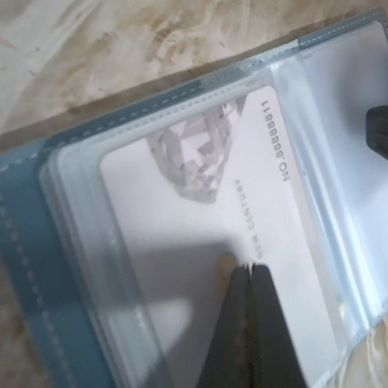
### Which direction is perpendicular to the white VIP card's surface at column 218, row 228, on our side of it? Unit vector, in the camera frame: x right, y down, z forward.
(0.43, 0.10, -0.90)

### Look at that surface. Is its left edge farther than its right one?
No.

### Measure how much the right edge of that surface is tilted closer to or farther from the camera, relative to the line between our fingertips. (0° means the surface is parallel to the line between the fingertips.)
34° farther from the camera.

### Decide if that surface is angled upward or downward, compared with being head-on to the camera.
Downward.

